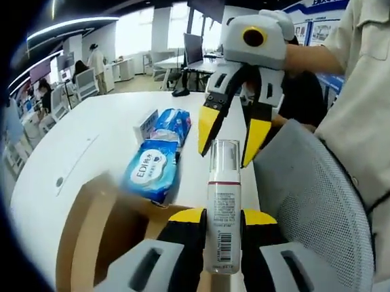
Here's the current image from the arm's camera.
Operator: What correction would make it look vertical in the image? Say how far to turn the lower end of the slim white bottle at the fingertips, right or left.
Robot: turn it right by 3°
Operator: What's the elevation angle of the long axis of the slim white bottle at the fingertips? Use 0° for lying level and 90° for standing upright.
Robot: 22°
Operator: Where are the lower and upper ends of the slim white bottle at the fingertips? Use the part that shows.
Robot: <220, 274> and <226, 140>
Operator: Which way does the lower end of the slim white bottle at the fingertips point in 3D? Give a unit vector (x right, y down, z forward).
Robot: x=-0.13, y=0.89, z=-0.44
